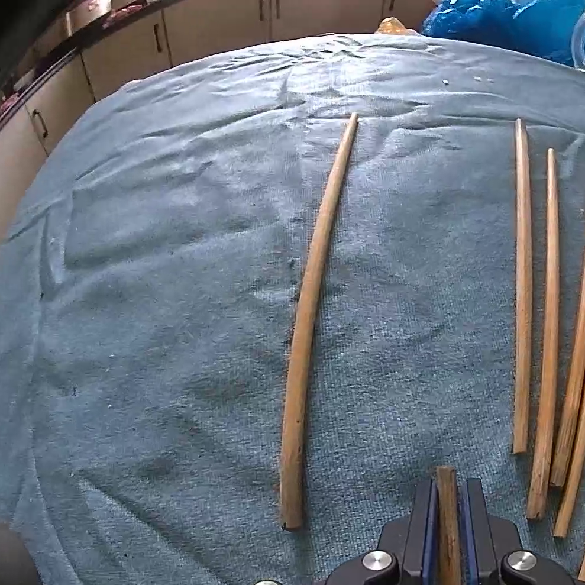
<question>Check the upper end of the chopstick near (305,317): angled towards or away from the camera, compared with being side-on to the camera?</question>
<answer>away</answer>
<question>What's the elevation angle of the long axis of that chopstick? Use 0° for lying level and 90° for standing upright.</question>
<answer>0°</answer>
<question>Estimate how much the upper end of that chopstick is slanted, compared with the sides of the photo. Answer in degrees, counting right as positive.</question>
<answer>9</answer>
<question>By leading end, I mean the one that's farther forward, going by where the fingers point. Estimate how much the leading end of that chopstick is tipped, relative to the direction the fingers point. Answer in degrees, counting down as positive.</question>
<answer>-57</answer>
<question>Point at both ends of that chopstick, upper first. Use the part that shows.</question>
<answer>(356,113) and (290,529)</answer>
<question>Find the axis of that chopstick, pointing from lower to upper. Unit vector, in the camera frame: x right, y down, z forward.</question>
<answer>(0.15, -0.83, 0.53)</answer>
